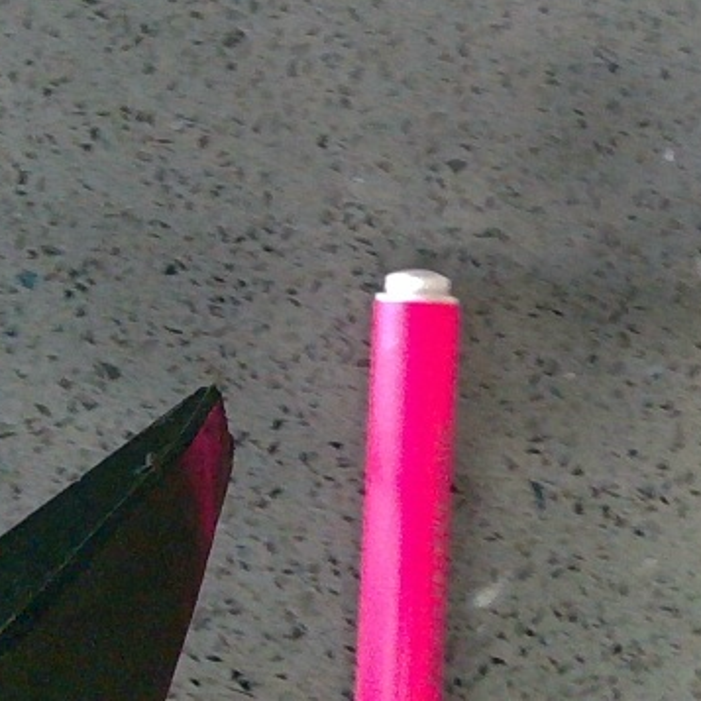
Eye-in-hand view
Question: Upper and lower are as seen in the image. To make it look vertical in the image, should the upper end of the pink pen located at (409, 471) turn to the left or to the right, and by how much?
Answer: Turn it to the left by 3 degrees

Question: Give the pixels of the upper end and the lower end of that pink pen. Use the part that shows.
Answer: (418, 271) and (399, 700)

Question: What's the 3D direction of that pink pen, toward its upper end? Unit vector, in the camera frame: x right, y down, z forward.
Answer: (0.04, -1.00, -0.05)

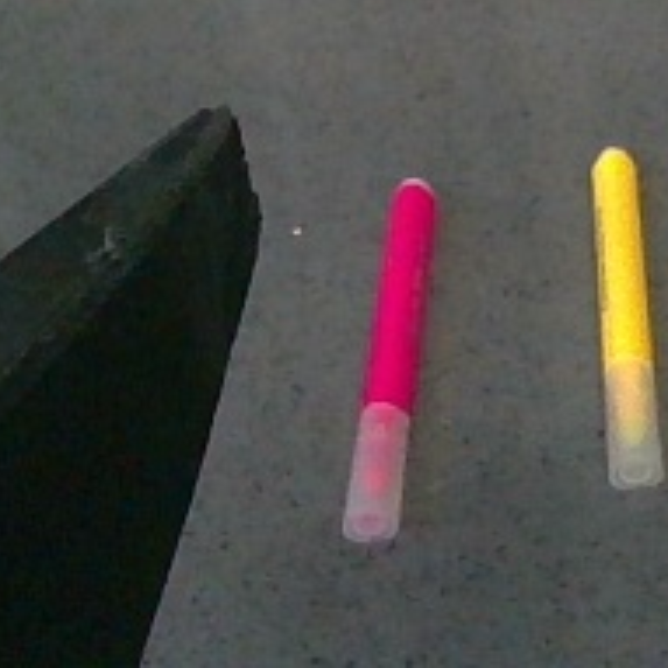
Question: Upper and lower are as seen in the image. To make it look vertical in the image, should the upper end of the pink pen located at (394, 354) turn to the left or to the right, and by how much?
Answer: Turn it to the left by 8 degrees

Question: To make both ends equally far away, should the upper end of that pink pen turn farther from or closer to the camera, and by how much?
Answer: Turn it closer to the camera by 40 degrees

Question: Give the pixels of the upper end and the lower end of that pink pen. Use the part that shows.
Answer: (418, 179) and (368, 544)

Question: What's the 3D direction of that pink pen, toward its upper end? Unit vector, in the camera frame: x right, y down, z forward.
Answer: (0.12, -0.76, 0.64)

